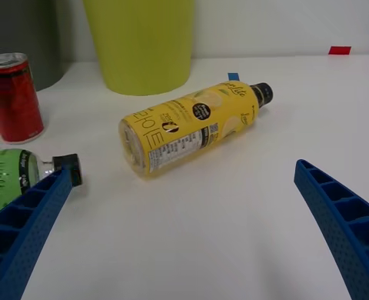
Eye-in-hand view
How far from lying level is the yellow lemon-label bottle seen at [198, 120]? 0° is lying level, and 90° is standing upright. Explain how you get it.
Ends: right [270, 87]; left [126, 153]
Axis, left to right (right, down, forward): [0.80, -0.39, 0.45]
Up: [-0.03, -0.80, -0.60]
Result: 1°

